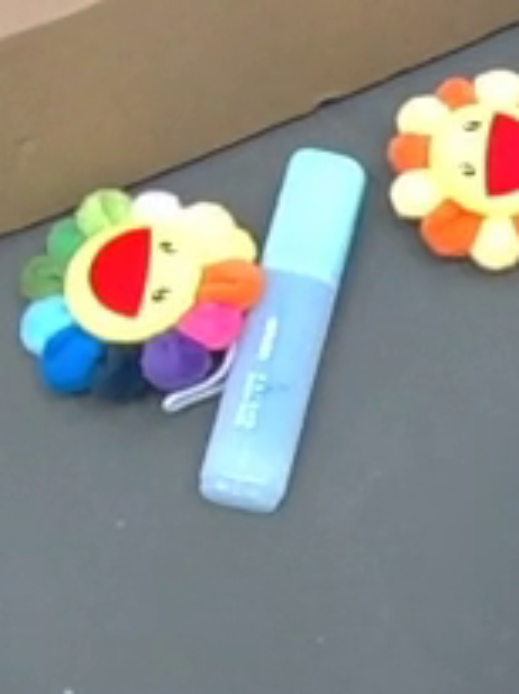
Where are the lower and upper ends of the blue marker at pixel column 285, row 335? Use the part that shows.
column 235, row 509 and column 336, row 154
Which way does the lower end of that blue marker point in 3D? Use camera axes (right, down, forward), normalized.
(-0.26, 0.84, -0.48)
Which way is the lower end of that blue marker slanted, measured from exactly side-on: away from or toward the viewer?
Toward.
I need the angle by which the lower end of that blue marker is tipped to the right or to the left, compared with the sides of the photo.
Left by 16 degrees.
